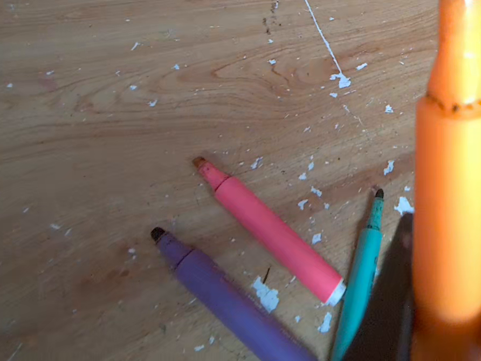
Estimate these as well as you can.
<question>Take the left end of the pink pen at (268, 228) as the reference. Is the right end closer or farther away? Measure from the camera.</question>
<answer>closer</answer>
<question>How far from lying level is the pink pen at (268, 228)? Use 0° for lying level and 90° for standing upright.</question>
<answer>0 deg</answer>
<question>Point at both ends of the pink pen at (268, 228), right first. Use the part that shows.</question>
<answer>(340, 298) and (196, 157)</answer>
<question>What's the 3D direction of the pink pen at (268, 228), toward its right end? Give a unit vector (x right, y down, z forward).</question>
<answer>x=0.69, y=0.67, z=-0.26</answer>
